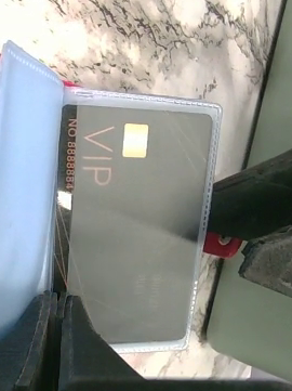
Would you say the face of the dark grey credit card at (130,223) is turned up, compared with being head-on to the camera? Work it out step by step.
Normal (right, down, forward): (0.40, 0.14, -0.91)
Result: No.
